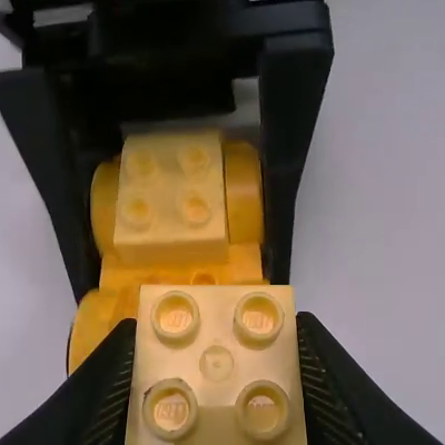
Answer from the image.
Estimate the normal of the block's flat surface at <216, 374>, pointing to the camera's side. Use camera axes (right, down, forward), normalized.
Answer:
[-0.02, -0.46, -0.89]
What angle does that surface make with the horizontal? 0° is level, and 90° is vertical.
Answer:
1°.
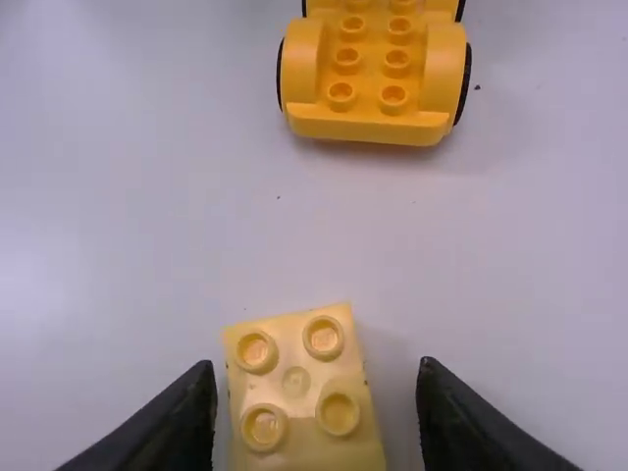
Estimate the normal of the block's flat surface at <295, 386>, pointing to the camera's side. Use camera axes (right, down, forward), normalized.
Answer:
[-0.04, -0.41, -0.91]
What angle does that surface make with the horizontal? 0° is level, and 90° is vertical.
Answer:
4°.
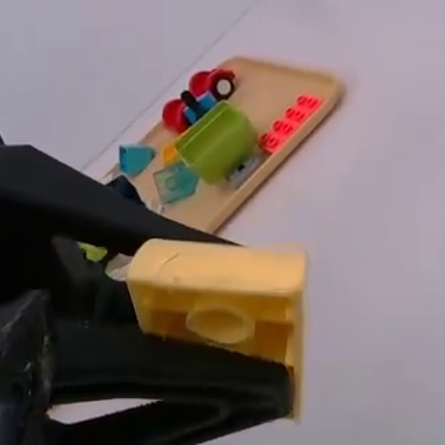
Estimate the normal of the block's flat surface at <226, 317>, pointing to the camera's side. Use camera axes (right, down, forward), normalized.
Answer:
[-0.20, 0.72, -0.67]
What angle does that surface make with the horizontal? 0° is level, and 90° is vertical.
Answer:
89°.
